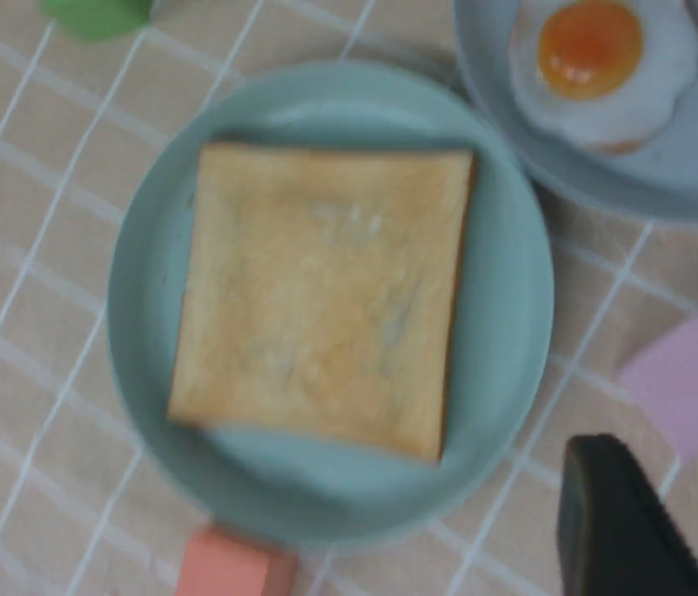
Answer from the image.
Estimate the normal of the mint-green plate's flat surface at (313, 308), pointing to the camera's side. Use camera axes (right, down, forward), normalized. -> x=-0.30, y=-0.10, z=-0.95
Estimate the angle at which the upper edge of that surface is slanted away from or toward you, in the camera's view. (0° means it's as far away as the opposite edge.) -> 6° away
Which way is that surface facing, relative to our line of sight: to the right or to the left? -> left
